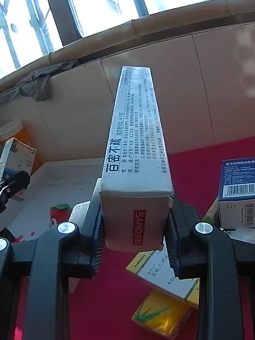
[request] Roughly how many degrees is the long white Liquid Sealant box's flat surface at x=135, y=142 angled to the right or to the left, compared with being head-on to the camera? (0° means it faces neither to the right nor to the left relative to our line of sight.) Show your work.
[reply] Normal (right, down, forward): [0.01, -0.74, -0.68]
Result: To the right by 3°.
